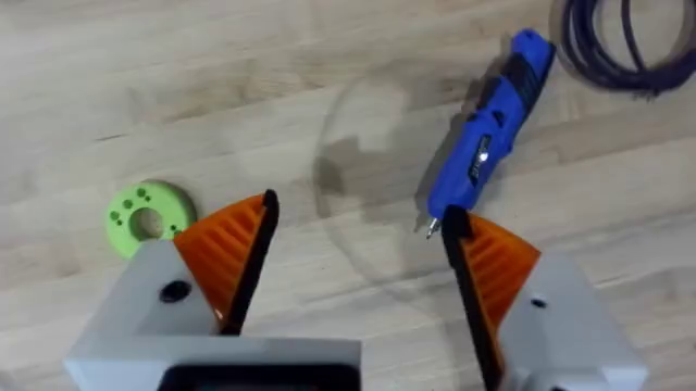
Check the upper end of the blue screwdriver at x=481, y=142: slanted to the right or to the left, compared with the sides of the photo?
to the right
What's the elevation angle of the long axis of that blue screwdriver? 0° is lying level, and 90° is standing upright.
0°
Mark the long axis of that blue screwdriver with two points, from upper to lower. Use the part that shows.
x=548, y=37 and x=423, y=234
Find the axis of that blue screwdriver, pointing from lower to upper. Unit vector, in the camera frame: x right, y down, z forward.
[0.51, -0.85, -0.11]
